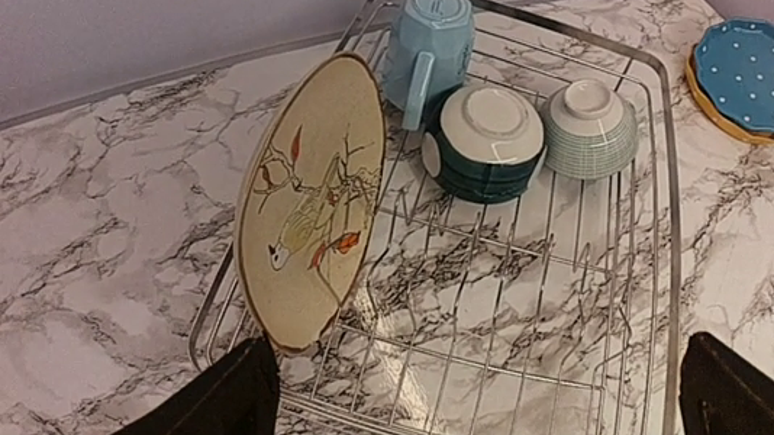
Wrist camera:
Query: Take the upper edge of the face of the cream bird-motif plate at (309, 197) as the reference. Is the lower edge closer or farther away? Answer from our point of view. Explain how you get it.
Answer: Normal (right, down, forward): (0.94, 0.22, -0.28)
Result: Farther away
